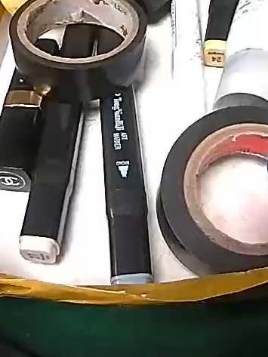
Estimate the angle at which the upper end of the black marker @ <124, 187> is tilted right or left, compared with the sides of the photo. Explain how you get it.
Ends: upper <116, 90>; lower <131, 283>
Result: 4 deg left
